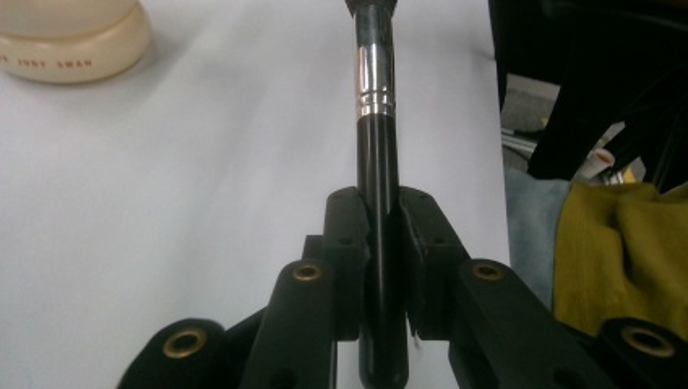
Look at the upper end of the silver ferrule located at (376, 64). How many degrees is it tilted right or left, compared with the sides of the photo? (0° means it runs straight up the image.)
2° left
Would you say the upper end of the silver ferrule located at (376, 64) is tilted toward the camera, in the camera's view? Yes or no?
no
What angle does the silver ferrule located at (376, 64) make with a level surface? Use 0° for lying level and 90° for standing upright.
16°
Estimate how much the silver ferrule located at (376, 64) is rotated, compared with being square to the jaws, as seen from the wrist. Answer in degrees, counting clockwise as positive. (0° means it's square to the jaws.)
0
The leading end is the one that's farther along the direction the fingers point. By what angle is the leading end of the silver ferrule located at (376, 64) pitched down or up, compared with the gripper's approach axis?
52° up
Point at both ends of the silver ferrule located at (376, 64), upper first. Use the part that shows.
(373, 5) and (378, 117)
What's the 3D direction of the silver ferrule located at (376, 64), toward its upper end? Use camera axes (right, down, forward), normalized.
[0.00, -0.94, 0.34]
